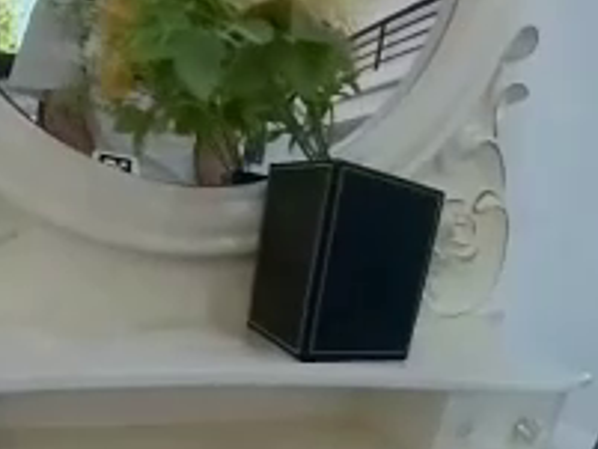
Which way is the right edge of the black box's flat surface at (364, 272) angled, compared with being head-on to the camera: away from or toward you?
Away from me.

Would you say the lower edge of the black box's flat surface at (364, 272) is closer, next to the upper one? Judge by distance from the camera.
No.

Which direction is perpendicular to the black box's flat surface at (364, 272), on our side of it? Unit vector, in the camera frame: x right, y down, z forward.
[0.46, 0.08, -0.88]

